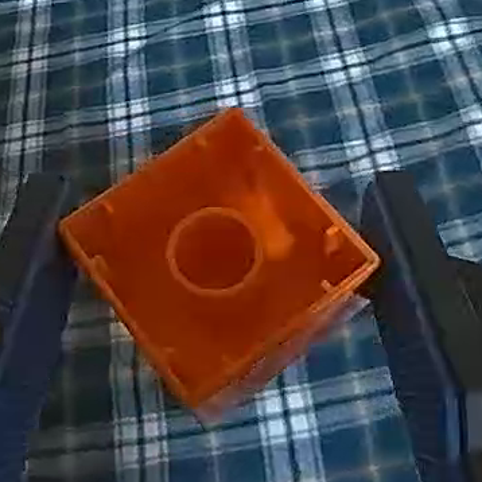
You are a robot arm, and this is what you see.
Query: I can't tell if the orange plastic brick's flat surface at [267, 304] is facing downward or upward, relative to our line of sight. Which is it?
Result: Up.
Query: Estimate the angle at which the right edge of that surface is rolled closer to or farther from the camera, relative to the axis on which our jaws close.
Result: Closer by 7°.
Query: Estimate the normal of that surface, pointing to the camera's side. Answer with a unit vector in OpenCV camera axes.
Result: x=-0.10, y=-0.30, z=-0.95
